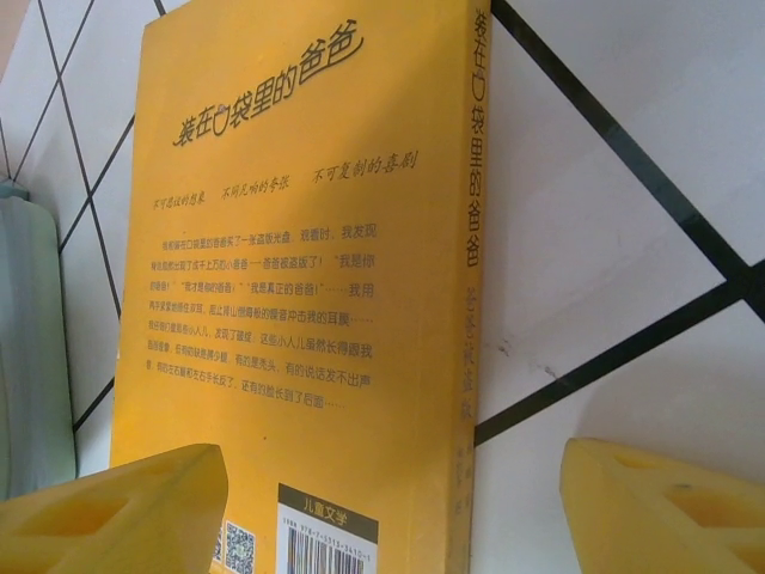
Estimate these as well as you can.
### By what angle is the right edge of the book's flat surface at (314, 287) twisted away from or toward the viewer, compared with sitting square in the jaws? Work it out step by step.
Normal (right, down, forward): [-0.59, -0.07, -0.80]
Line between the fingertips: [1.00, -0.02, -0.01]
Result: Toward by 35°

